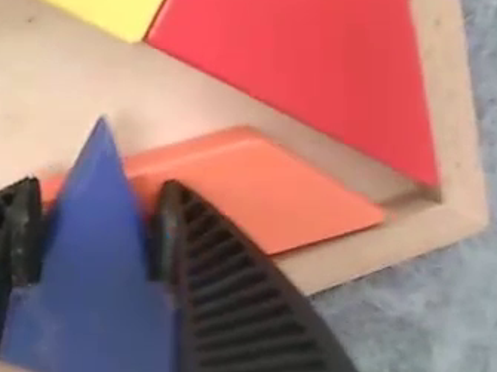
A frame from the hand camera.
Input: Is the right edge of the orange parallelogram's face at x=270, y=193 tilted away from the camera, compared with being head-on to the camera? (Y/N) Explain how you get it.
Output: Normal (right, down, forward): [0.35, 0.35, -0.87]
Result: Y
